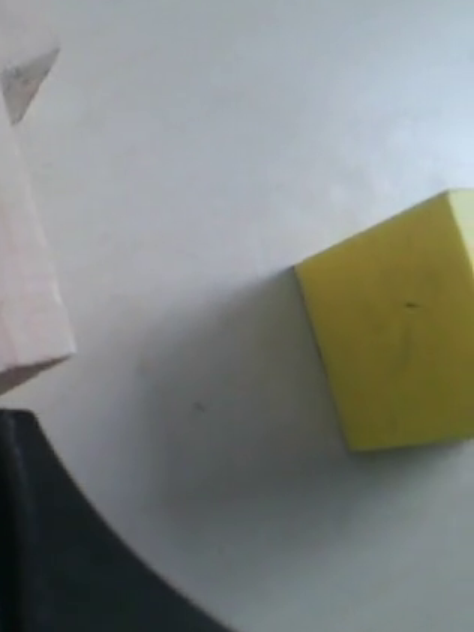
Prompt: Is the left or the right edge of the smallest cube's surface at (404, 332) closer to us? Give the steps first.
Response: Normal (right, down, forward): x=-0.79, y=0.08, z=-0.60
Result: the right edge

